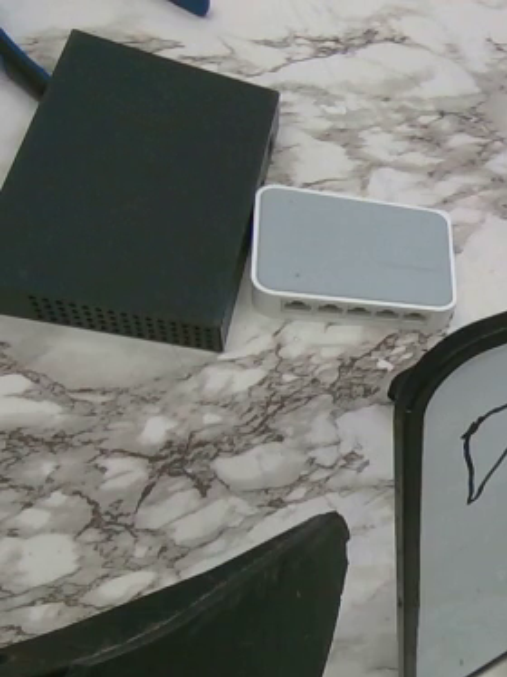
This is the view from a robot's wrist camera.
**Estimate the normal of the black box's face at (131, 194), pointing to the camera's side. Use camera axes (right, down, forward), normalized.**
[0.01, -0.50, -0.87]

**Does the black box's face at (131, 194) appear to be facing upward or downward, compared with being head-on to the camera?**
Up

